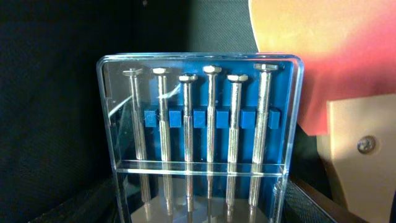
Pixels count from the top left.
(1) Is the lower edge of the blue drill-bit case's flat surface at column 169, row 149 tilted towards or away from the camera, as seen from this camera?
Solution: away
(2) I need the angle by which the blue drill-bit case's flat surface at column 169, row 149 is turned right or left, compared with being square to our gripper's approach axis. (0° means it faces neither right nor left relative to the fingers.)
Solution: left by 2°
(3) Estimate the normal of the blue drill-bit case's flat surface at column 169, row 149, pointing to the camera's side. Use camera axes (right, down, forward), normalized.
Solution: (-0.03, 0.27, -0.96)
